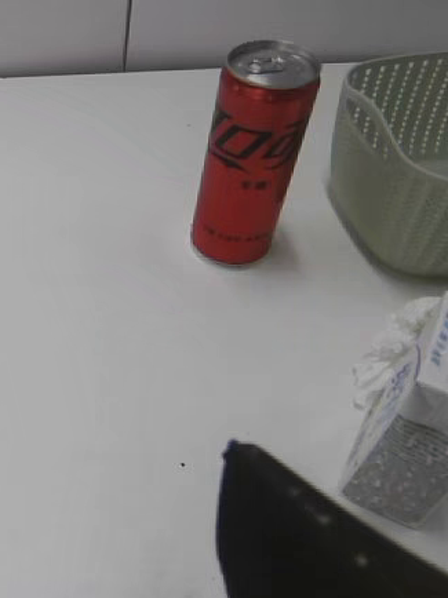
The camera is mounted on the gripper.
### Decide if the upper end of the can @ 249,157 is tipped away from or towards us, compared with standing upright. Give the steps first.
Ends: upper 275,40; lower 225,263
Axis, lower to upper (right, down, forward): x=0.18, y=-0.83, z=-0.53
Up: x=0.16, y=-0.69, z=-0.70
Result: Away from us

